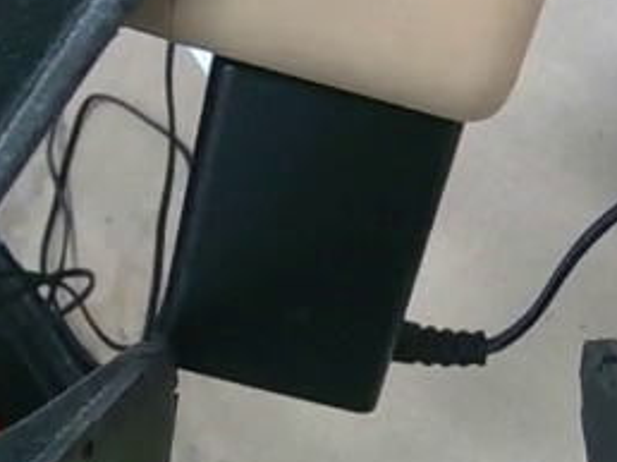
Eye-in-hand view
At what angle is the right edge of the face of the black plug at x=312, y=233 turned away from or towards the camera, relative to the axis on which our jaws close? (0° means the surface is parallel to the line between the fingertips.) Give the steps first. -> Normal (right, down, forward): x=0.04, y=0.36, z=-0.93
Line between the fingertips: x=1.00, y=0.00, z=-0.08
Result: away by 6°
